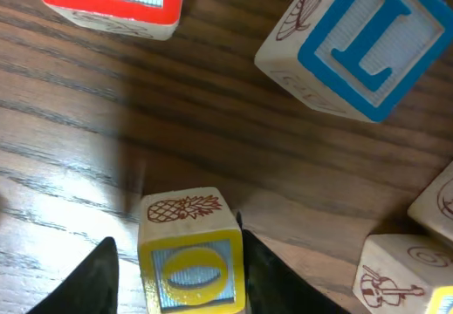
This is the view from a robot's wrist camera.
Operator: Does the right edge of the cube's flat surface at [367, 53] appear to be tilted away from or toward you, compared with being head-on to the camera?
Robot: away from me
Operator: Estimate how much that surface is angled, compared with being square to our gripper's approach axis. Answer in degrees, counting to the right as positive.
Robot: 2
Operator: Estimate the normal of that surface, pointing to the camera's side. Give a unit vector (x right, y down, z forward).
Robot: x=0.22, y=0.29, z=-0.93
